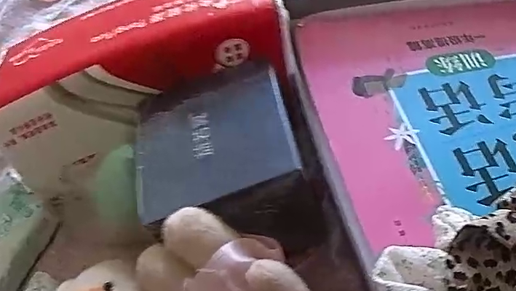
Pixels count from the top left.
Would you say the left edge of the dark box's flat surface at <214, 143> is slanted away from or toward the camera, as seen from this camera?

away

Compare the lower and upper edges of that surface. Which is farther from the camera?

upper

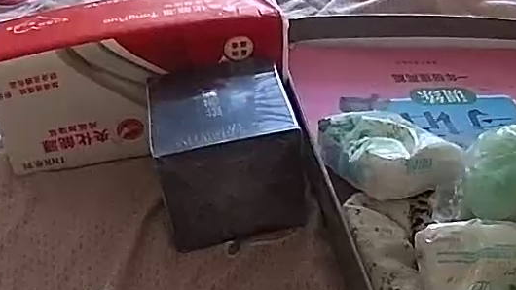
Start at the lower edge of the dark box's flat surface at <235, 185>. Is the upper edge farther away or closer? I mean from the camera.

closer

